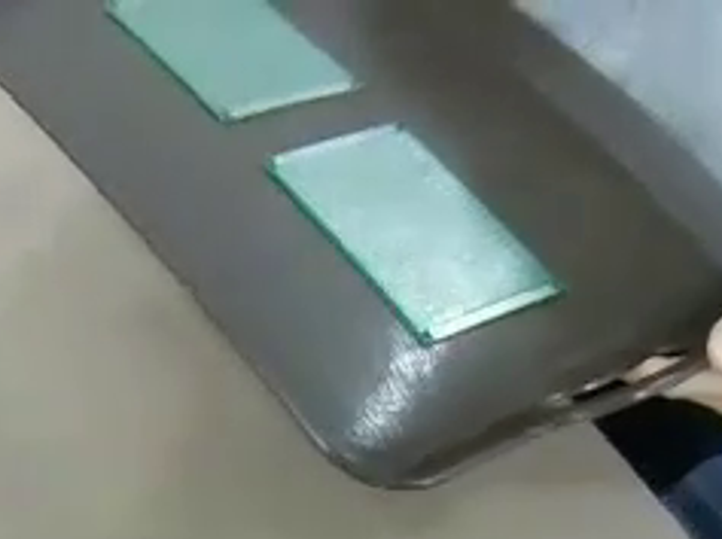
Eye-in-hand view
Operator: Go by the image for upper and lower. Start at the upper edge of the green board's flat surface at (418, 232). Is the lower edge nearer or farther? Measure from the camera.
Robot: nearer
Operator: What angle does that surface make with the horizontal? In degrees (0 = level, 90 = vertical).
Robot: 2 degrees
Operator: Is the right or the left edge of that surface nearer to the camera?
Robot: left
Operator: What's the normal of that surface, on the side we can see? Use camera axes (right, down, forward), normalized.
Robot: (0.20, -0.67, -0.71)
